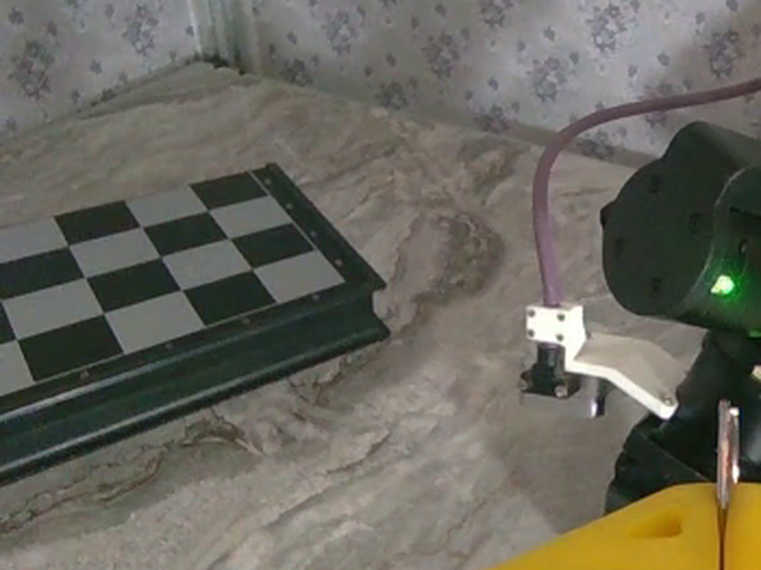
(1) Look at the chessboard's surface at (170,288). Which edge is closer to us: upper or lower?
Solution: the lower edge
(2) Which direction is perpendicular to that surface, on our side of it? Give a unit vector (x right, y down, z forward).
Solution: (-0.07, -0.80, -0.60)
